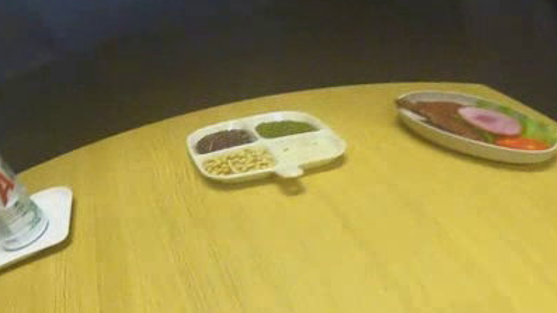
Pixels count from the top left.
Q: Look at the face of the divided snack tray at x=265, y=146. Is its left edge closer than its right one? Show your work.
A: Normal (right, down, forward): (-0.13, -0.89, -0.43)
Result: no
